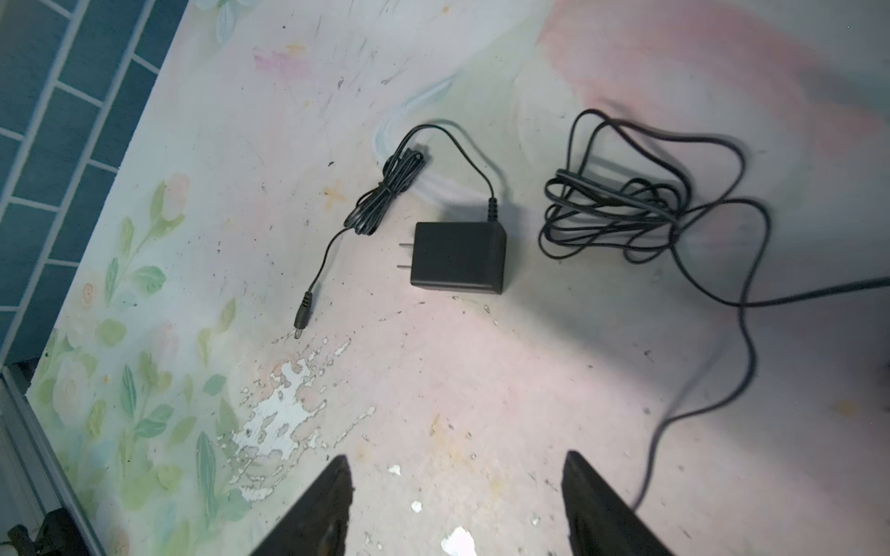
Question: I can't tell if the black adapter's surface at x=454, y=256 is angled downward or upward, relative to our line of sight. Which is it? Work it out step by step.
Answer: Normal (right, down, forward): [-0.39, -0.13, -0.91]
Result: up

